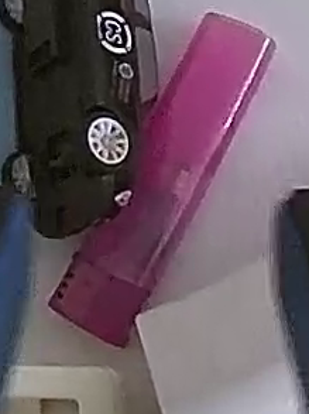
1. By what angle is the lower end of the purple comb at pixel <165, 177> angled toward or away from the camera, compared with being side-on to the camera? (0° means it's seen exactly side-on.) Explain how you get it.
Ends: lower <86, 332>; upper <241, 21>
Axis, upper to lower (right, down, forward): (-0.44, 0.89, -0.12)
Result: toward by 9°
